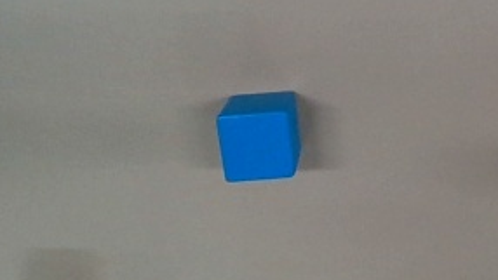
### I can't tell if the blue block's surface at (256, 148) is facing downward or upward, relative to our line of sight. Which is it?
Down.

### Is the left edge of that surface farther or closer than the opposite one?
Farther.

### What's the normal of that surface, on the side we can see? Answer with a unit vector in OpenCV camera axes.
[-0.16, 0.31, -0.94]

